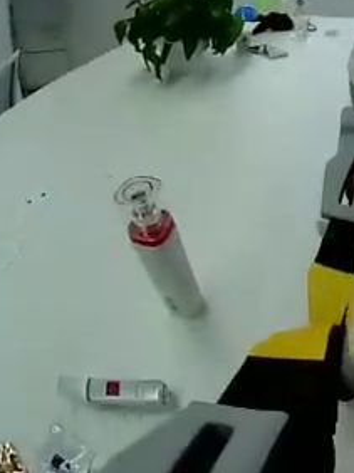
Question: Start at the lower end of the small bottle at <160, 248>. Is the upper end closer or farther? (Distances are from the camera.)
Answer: Closer.

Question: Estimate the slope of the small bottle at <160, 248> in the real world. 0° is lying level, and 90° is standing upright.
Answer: 85°.

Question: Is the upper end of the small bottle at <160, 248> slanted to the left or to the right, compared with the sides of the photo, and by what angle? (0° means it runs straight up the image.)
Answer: 23° left.

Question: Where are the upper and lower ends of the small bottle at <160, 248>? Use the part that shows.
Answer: <133, 177> and <193, 317>

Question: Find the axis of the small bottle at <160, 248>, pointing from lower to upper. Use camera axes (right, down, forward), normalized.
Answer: (-0.28, -0.75, -0.60)

